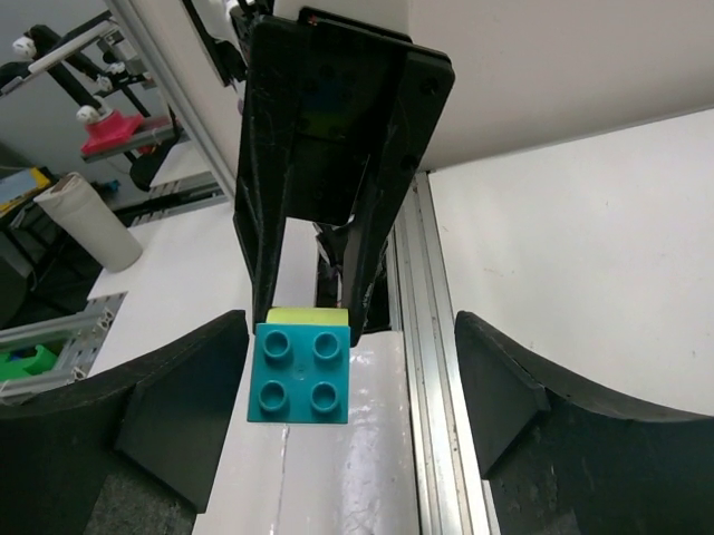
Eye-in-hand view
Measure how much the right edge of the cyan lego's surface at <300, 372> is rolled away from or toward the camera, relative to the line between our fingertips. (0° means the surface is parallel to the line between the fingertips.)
6° away from the camera
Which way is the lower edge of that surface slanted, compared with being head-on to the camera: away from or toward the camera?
toward the camera
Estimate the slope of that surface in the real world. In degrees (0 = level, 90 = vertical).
27°
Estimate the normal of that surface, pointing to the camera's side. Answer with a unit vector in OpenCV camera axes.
[0.08, -0.45, -0.89]
